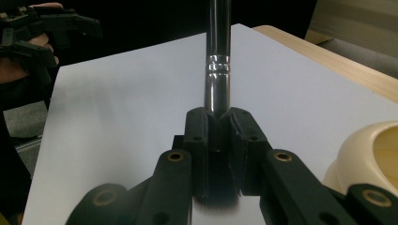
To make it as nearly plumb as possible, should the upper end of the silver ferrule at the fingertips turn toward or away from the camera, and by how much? turn it 36 degrees toward the camera
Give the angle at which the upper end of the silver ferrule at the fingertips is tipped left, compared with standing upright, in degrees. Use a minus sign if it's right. -2
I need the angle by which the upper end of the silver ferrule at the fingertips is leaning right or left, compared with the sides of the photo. 1 degree left
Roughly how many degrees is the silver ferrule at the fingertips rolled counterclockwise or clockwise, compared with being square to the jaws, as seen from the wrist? 1 degree counterclockwise
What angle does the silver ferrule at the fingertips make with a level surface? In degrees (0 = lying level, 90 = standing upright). 54 degrees
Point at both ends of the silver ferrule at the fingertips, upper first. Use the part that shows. (x=216, y=55) and (x=217, y=117)
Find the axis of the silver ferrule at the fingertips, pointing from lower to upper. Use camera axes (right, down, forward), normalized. x=-0.02, y=-0.99, z=-0.10
